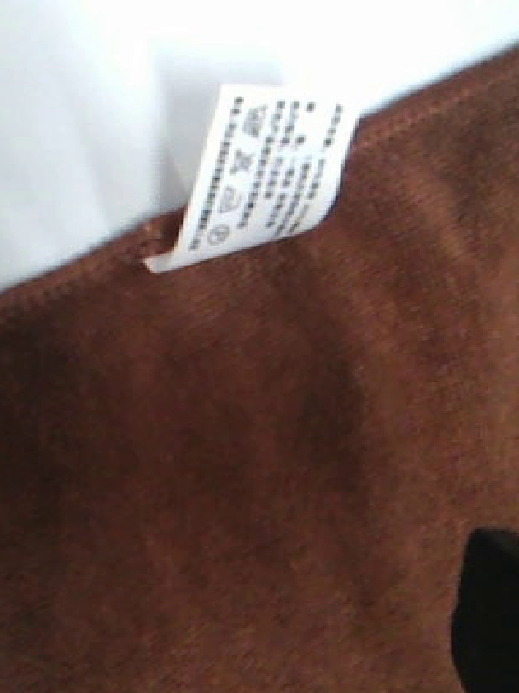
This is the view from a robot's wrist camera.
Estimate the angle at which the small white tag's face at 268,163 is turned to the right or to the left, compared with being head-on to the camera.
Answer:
Right by 39°
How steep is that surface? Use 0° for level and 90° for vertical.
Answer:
30°
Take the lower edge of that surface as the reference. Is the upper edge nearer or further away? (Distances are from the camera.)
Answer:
Nearer
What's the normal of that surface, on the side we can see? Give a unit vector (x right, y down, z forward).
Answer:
[0.57, 0.52, -0.64]
